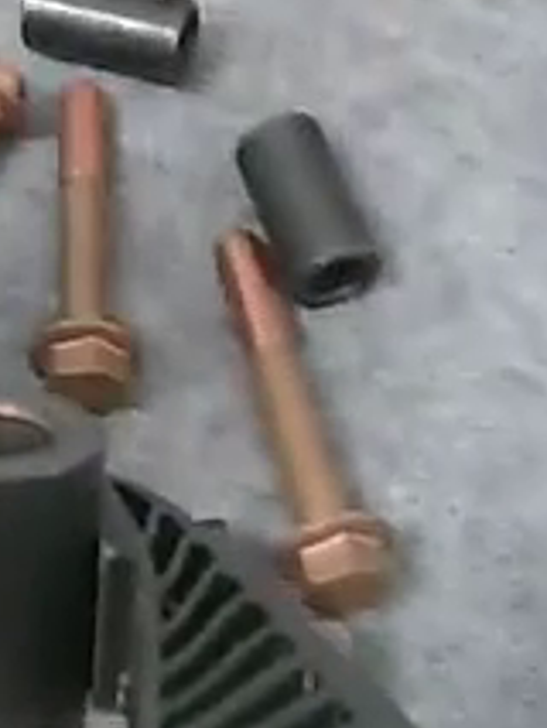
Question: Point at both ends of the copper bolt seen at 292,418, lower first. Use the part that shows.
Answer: 354,613 and 233,231

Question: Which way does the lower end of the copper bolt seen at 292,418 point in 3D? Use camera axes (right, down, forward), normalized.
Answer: [0.24, 0.78, -0.58]

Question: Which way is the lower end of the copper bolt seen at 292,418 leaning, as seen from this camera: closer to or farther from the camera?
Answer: closer

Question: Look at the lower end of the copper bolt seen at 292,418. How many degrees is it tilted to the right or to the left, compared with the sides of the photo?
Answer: 18° right

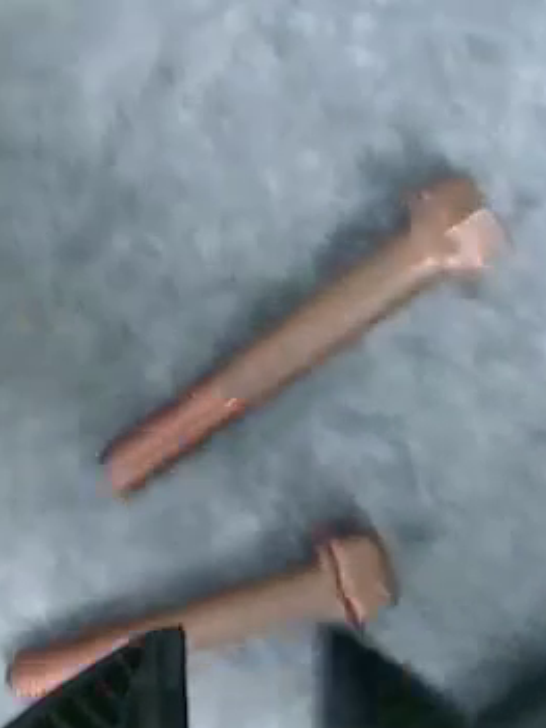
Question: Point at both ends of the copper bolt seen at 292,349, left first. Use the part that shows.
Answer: 108,480 and 489,207

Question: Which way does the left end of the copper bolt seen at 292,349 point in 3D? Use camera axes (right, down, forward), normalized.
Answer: [-0.79, 0.56, 0.26]

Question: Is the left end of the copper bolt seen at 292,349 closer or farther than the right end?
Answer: farther

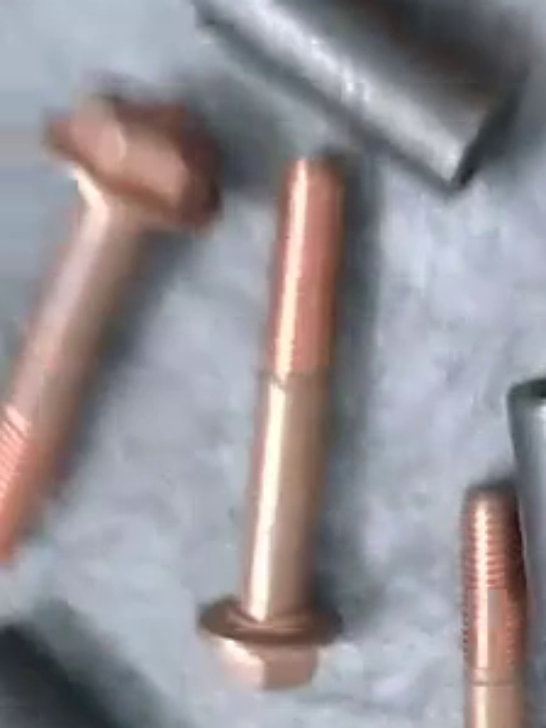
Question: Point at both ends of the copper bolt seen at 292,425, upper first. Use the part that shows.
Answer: 320,156 and 264,688

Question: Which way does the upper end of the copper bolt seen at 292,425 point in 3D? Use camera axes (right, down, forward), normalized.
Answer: [0.12, -0.96, -0.23]

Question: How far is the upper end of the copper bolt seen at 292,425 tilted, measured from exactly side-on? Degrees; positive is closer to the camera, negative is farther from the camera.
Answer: 17

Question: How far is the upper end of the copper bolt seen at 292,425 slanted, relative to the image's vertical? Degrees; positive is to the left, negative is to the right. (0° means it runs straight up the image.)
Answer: -6

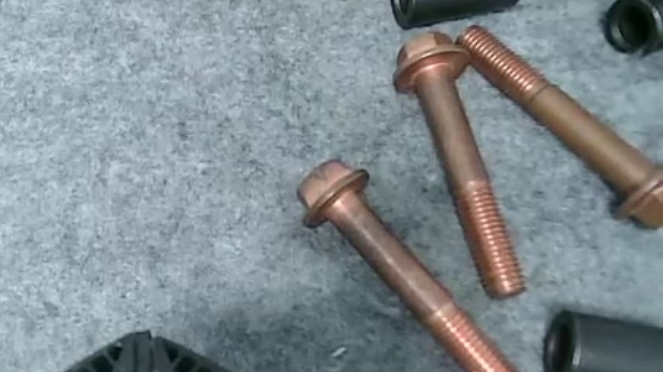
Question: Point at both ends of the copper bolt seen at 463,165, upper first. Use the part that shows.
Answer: 419,35 and 507,297

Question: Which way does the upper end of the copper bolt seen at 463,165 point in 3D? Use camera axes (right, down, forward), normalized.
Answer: [-0.23, -0.89, 0.39]

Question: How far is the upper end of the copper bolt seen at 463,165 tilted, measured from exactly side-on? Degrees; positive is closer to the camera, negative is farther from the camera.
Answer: -22

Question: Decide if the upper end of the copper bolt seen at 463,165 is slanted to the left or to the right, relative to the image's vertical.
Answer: left

